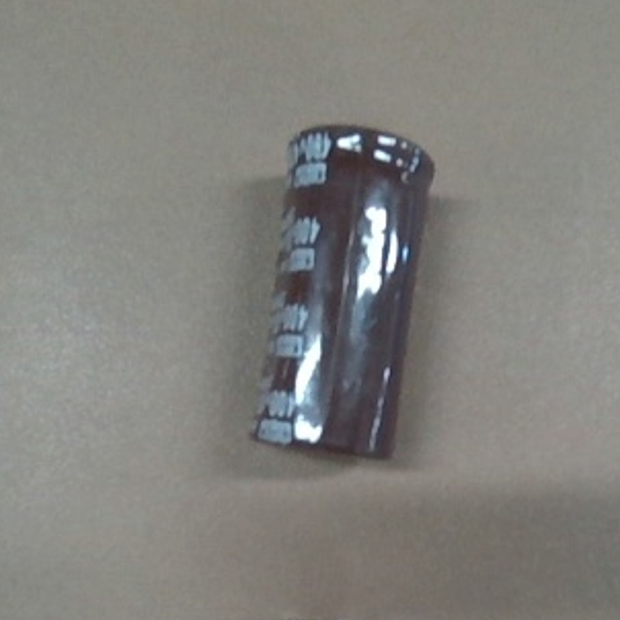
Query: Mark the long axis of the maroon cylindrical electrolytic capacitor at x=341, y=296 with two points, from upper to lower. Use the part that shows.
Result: x=364, y=128 and x=321, y=450
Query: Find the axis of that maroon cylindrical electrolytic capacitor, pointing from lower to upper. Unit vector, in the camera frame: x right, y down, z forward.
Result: [0.14, -0.98, 0.17]
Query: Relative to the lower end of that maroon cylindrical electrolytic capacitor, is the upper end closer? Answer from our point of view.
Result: no
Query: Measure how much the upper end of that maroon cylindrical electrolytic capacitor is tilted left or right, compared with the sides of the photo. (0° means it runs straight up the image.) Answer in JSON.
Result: {"direction": "right", "degrees": 8}
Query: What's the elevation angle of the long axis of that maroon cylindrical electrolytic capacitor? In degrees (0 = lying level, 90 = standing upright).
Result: 0°
